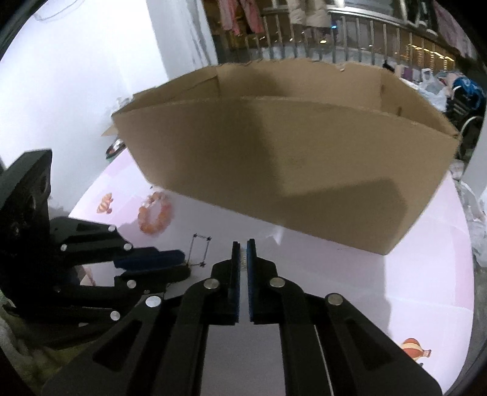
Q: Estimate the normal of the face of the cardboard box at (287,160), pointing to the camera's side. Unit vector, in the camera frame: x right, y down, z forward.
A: (-0.45, 0.73, -0.52)
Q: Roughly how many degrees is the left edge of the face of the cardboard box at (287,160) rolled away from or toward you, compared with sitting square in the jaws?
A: 27° away
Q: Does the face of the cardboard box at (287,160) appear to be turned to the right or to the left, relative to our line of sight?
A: left
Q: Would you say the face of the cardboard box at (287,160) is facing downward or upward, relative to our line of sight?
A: down
